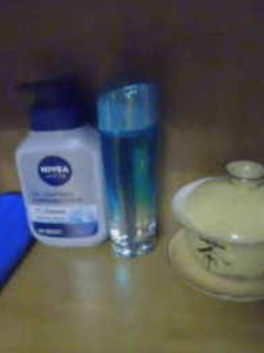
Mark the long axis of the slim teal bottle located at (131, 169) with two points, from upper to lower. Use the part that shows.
(127, 83) and (136, 256)

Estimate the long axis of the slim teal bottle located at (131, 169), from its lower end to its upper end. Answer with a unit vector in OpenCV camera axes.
(-0.05, -0.88, -0.48)

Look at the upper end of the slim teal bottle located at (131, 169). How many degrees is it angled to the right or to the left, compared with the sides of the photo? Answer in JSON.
{"direction": "left", "degrees": 3}

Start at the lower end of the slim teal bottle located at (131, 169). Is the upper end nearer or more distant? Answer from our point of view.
nearer

